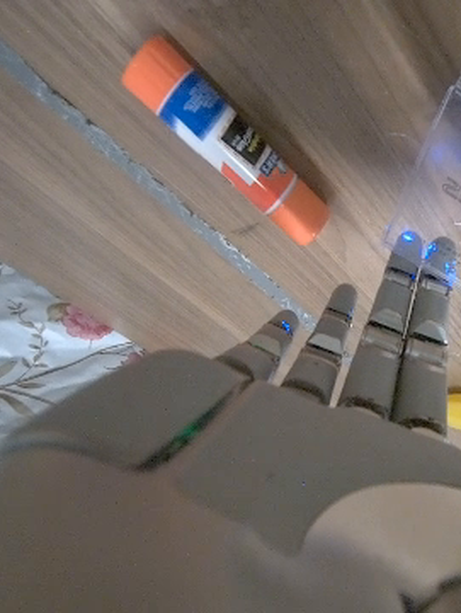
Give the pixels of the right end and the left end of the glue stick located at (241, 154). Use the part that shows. (321, 230) and (136, 54)
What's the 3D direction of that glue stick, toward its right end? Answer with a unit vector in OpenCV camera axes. (0.80, 0.56, 0.20)
